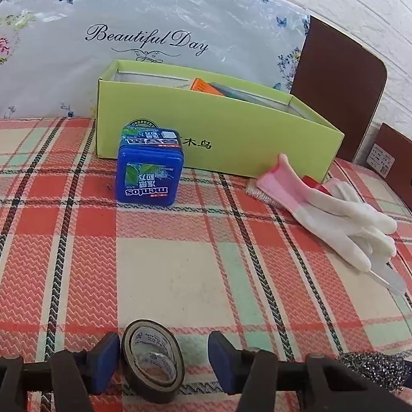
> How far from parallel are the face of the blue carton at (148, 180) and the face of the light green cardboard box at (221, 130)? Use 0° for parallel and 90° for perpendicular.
1 deg.
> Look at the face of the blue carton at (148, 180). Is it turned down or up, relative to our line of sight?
Down.
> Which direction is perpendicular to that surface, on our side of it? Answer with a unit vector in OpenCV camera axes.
x=0.15, y=0.63, z=-0.77
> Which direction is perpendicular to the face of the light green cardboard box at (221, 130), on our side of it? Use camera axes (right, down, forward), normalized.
x=0.14, y=0.63, z=-0.77
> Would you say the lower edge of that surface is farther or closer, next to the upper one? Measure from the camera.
Farther.
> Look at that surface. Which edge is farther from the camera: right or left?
The right edge.
